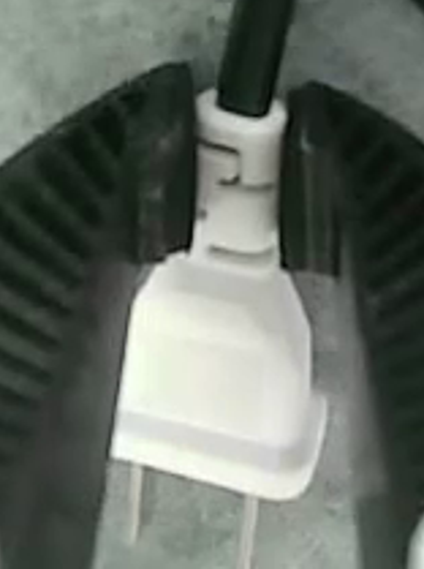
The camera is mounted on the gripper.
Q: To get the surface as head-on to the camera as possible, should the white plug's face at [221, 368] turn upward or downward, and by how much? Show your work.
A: Normal (right, down, forward): x=-0.14, y=0.51, z=-0.85
Result: turn it up by 34 degrees
